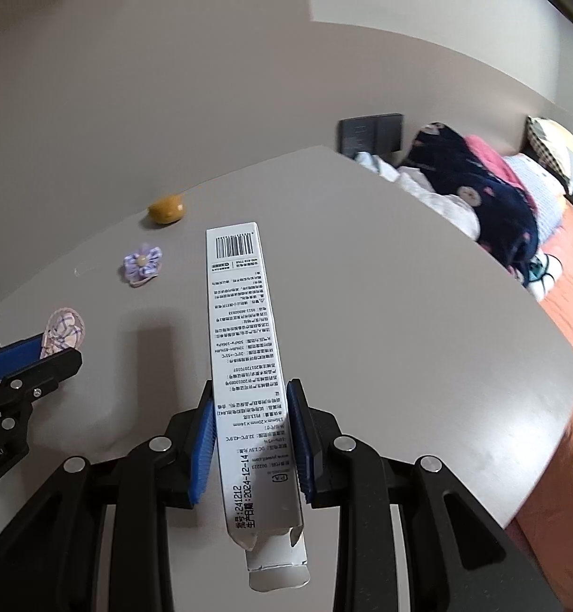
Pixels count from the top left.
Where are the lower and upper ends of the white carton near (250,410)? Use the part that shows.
(273,590) and (230,224)
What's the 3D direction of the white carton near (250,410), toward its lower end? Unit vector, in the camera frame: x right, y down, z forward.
[0.16, 0.87, -0.46]
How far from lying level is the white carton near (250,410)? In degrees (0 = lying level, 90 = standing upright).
8 deg
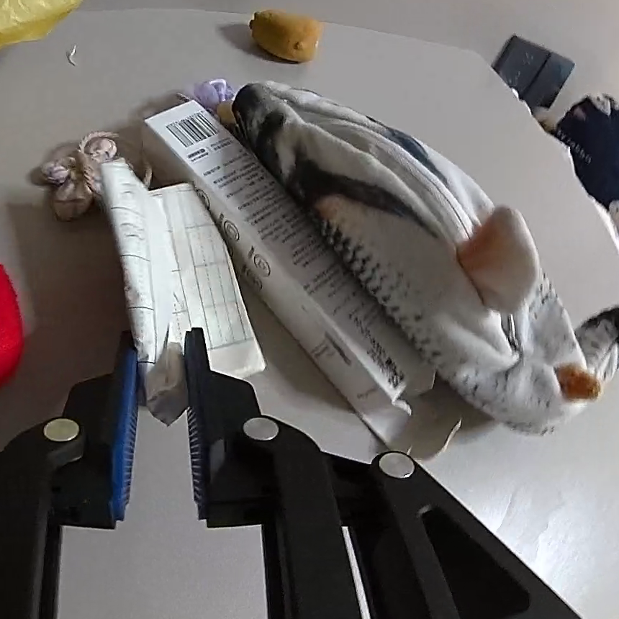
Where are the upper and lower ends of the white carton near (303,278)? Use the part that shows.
(162,106) and (429,457)
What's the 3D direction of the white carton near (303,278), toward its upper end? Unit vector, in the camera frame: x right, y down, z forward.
[-0.60, -0.80, 0.04]
